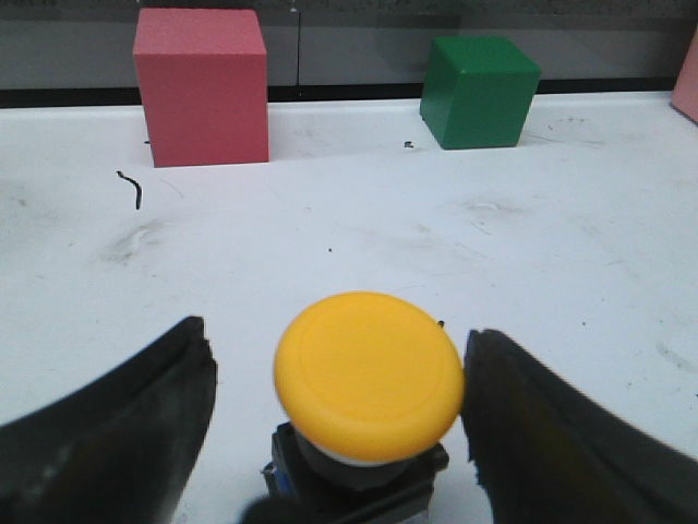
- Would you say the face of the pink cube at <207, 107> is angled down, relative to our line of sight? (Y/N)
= Y
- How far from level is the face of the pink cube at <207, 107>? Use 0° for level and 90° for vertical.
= 89°
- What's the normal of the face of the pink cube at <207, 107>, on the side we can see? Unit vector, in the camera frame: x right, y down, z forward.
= x=0.22, y=0.69, z=-0.69
